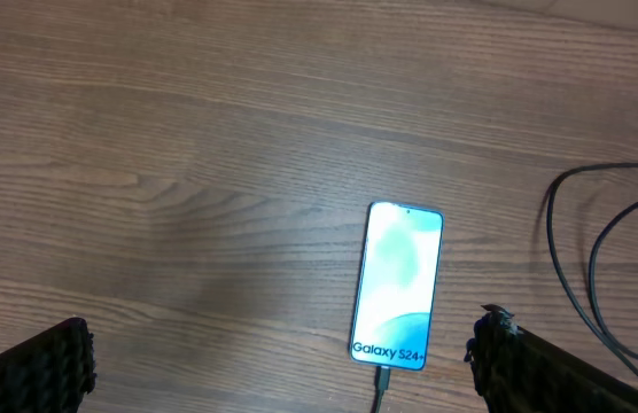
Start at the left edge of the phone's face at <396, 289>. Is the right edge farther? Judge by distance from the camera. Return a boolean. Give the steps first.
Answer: Normal (right, down, forward): (0.14, -0.08, -0.99)
Result: True
